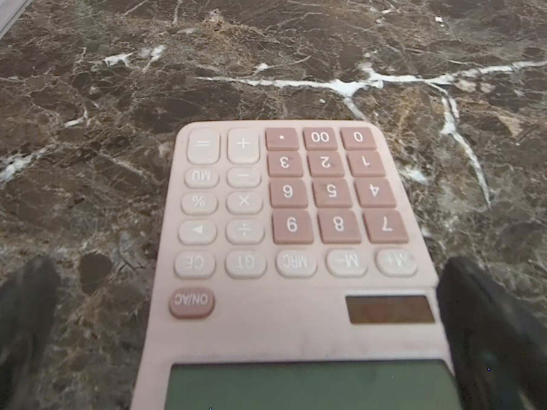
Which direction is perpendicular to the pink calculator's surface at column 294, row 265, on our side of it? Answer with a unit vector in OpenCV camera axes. x=0.07, y=-0.59, z=-0.81
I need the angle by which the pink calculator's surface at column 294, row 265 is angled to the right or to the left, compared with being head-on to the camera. 7 degrees to the right
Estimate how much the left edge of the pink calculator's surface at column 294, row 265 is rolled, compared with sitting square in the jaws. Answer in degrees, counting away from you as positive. -1
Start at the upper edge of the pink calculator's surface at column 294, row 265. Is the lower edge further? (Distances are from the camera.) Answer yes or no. no
